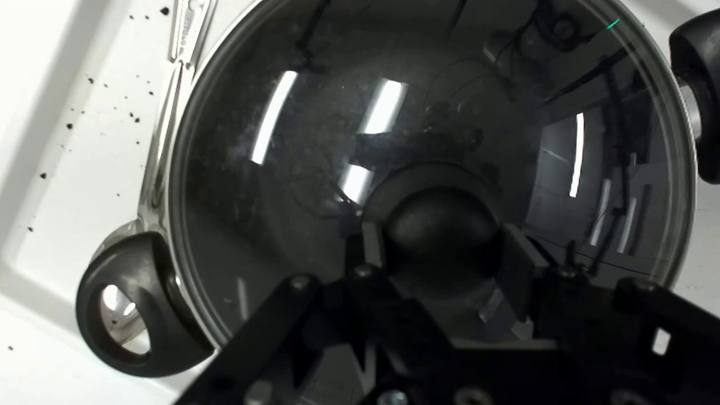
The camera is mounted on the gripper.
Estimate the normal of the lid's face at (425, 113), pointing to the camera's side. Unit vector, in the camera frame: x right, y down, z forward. (0.01, 0.16, -0.99)
